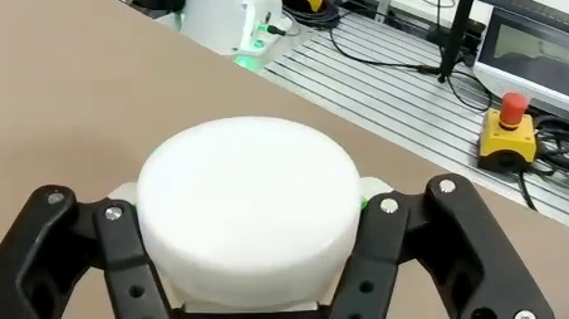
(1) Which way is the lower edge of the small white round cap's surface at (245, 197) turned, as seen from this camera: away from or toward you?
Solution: toward
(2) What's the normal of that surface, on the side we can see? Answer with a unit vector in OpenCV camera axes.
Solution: [0.04, -0.70, -0.71]
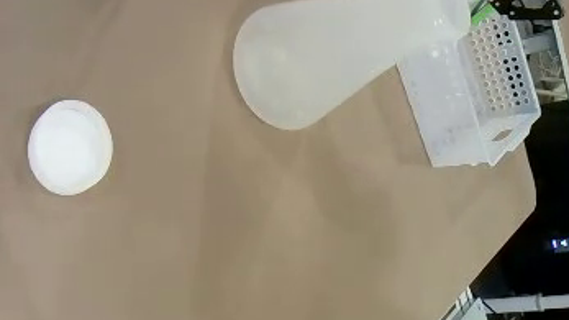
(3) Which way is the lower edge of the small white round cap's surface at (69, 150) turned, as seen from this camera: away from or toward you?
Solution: toward
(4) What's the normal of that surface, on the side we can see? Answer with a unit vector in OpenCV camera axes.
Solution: [0.75, -0.16, -0.64]
